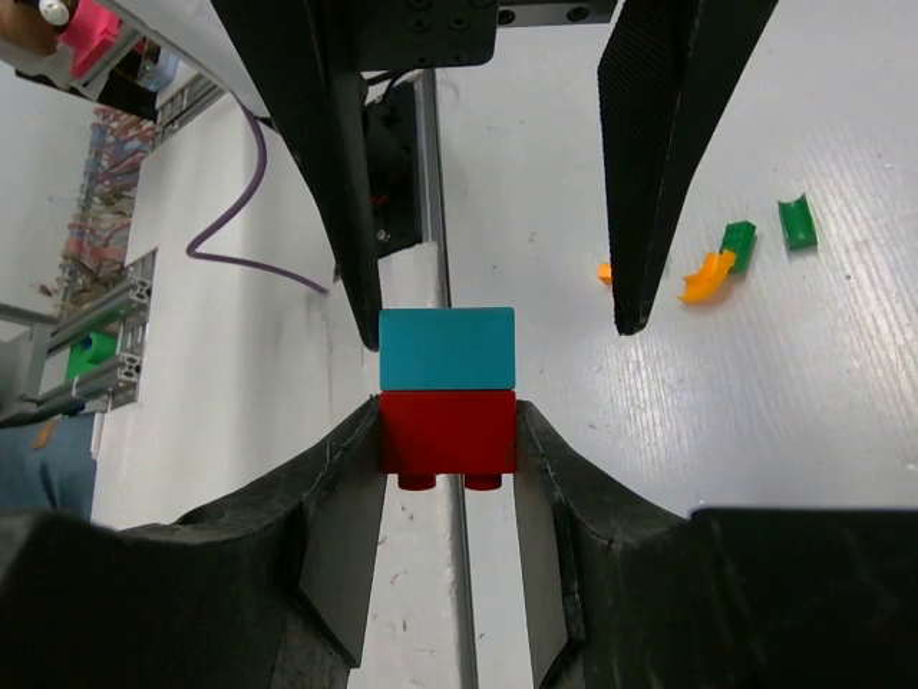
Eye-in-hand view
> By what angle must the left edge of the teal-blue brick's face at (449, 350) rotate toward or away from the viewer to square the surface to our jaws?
0°
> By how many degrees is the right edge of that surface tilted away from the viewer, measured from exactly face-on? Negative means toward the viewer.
-2
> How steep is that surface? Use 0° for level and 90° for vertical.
36°
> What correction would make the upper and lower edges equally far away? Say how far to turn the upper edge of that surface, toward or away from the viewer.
Turn it toward the viewer by 3°
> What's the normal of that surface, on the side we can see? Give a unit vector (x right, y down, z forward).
x=-0.03, y=-0.07, z=-1.00
